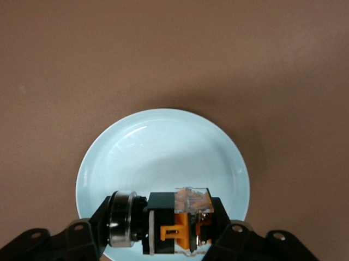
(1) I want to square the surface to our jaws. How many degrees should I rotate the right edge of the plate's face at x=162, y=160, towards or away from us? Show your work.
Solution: Normal (right, down, forward): (0.04, 0.12, -0.99)
Line between the fingertips: (1.00, -0.02, -0.01)
Result: Turn it 3 degrees towards us.
